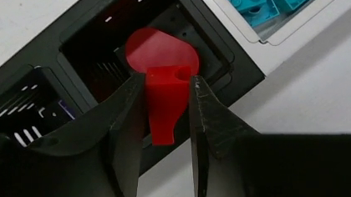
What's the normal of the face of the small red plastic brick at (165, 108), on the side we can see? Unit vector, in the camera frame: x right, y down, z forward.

x=0.01, y=0.56, z=-0.83

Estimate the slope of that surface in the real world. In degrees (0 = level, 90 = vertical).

28°.

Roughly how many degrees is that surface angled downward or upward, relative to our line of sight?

Down by 36°.

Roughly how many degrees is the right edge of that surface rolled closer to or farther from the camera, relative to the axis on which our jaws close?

Farther by 2°.

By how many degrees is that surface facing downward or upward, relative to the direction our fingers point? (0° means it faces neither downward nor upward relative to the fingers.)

Up by 26°.

